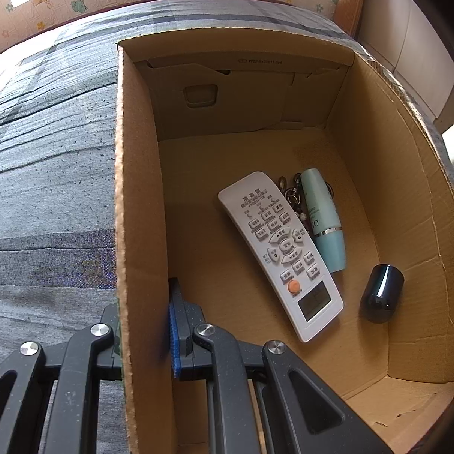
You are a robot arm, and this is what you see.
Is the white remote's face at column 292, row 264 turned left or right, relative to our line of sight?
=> Right
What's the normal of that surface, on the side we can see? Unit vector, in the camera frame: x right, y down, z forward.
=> (0.15, -0.28, -0.95)
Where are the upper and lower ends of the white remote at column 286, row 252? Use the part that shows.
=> column 238, row 177 and column 324, row 332
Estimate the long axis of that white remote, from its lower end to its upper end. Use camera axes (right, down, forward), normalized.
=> (-0.52, -0.84, 0.17)
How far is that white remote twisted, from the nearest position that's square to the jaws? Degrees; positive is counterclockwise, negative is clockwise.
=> 31
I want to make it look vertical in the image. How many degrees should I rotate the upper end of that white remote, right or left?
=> Turn it right by 29 degrees
